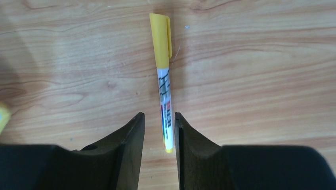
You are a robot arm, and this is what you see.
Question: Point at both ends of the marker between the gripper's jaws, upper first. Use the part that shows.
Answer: x=160, y=12 and x=168, y=152

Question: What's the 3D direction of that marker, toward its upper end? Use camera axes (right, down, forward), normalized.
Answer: (-0.04, -0.87, -0.49)

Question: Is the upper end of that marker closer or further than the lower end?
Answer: Closer.

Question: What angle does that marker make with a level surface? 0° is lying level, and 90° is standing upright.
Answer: 1°.

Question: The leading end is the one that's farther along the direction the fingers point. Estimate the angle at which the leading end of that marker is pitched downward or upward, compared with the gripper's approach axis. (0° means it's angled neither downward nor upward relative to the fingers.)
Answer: 69° up.

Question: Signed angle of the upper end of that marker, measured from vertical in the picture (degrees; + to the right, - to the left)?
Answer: -3

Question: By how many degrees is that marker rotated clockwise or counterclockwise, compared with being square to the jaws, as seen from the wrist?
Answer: 3° CCW.

